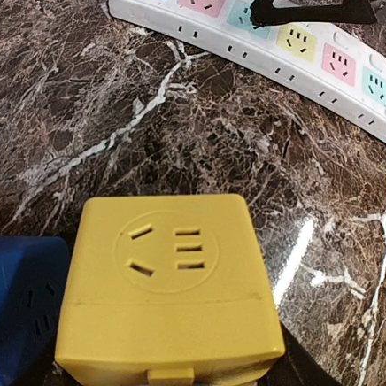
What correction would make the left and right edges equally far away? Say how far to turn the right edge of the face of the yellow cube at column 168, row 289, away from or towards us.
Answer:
0 degrees
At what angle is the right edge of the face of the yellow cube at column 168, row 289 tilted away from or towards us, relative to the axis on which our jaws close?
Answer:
away by 2 degrees
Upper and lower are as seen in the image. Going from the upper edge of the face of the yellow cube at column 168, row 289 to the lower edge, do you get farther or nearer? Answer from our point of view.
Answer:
nearer
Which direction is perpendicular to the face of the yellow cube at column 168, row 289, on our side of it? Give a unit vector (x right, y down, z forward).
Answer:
(0.06, -0.75, -0.66)
